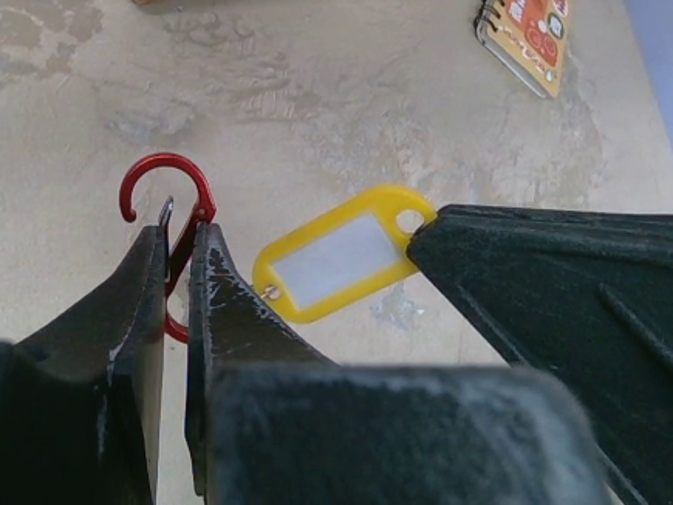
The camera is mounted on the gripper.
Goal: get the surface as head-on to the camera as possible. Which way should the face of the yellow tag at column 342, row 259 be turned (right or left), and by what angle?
turn it 9 degrees right
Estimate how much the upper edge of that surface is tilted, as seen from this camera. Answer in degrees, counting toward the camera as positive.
18
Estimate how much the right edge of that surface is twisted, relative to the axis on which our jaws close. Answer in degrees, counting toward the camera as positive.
21
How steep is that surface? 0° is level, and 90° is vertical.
53 degrees
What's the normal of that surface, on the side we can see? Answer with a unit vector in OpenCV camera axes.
[-0.16, 0.30, -0.94]
